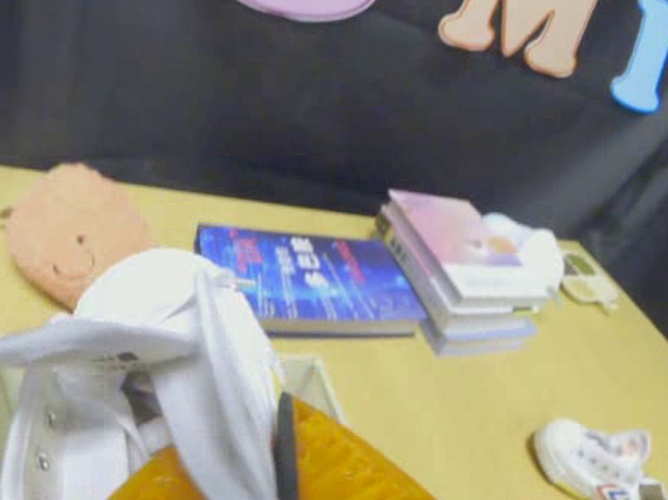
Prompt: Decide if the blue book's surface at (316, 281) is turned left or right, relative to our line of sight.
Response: Right.

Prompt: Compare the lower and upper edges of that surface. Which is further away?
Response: Upper.

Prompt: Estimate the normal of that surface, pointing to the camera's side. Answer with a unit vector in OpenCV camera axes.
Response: (0.36, -0.76, -0.54)

